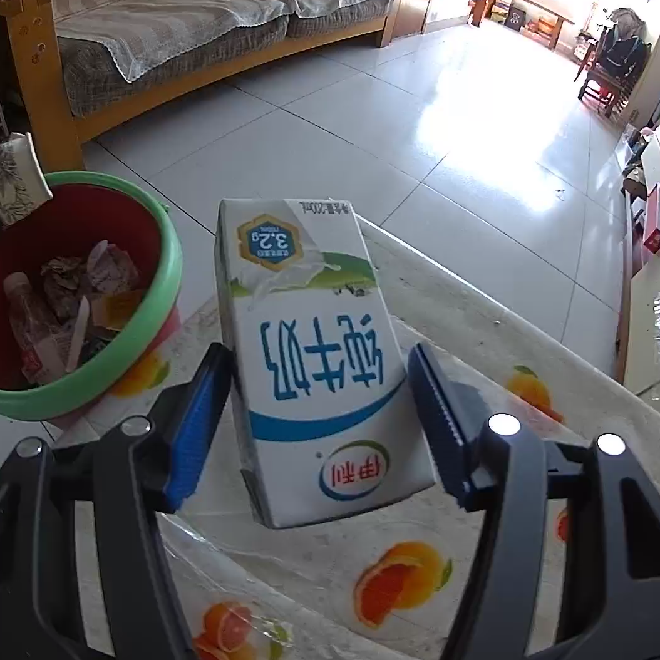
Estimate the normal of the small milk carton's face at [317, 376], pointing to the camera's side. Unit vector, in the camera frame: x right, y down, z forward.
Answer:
(0.22, -0.40, -0.89)
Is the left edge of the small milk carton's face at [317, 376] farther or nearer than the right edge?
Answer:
nearer
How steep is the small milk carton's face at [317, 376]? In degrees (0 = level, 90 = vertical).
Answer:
5 degrees
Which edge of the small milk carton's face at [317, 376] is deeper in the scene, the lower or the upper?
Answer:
upper
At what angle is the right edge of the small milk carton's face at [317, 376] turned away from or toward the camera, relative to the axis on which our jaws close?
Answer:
11 degrees away
